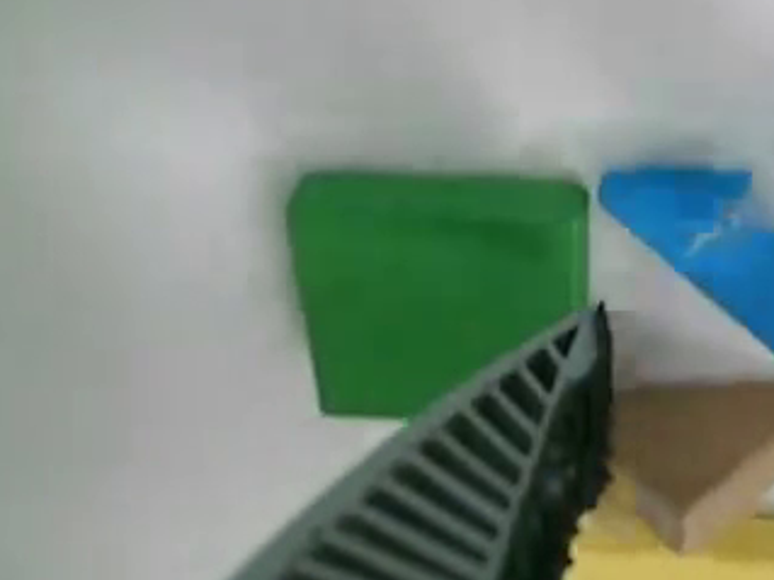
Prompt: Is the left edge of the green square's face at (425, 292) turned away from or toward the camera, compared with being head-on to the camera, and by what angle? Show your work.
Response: Normal (right, down, forward): (-0.23, 0.62, -0.75)
Result: 15° away from the camera

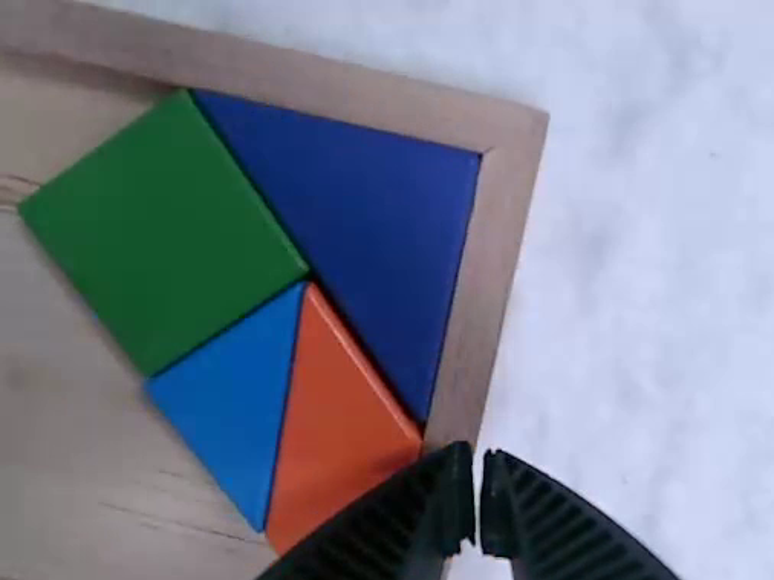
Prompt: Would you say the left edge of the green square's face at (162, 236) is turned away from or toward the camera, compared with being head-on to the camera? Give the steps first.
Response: Normal (right, down, forward): (-0.18, 0.06, -0.98)
Result: away from the camera

